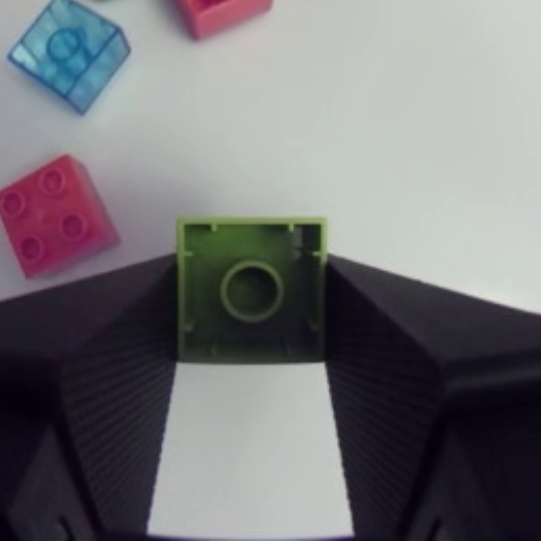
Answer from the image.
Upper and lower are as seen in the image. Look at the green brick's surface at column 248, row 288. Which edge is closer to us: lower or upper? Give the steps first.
Normal (right, down, forward): x=0.04, y=0.13, z=-0.99
Result: upper
